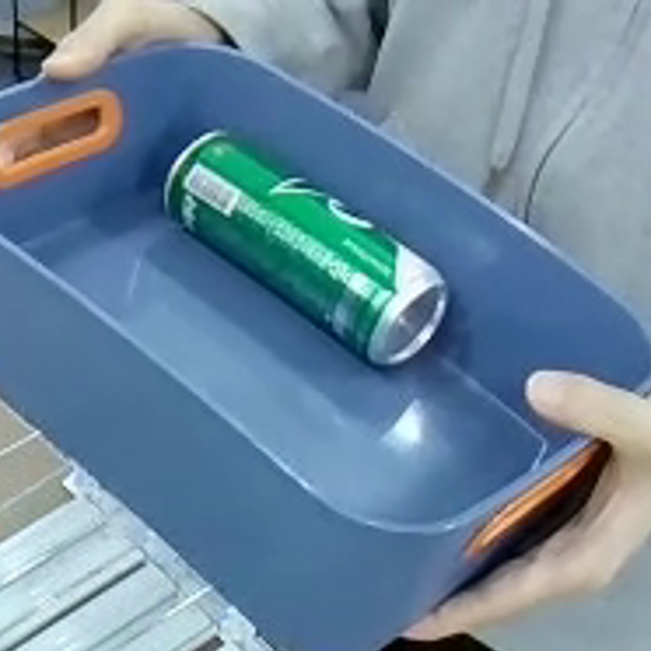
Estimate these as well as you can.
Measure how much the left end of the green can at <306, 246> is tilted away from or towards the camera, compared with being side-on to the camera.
away from the camera by 27°
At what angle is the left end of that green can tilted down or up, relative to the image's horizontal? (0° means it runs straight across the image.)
up by 35°
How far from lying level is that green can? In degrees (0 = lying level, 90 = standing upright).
1°
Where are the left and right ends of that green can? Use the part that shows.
<177, 159> and <431, 339>
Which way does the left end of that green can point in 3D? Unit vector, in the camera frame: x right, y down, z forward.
x=-0.72, y=-0.56, z=0.41
